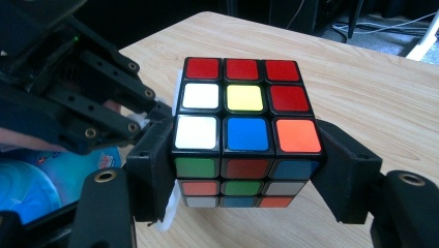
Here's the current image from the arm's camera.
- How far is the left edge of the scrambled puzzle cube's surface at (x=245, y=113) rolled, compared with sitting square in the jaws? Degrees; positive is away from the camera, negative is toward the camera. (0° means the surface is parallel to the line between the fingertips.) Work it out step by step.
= Normal (right, down, forward): (0.04, -0.58, -0.82)
Line between the fingertips: (1.00, 0.01, 0.01)
Result: -2
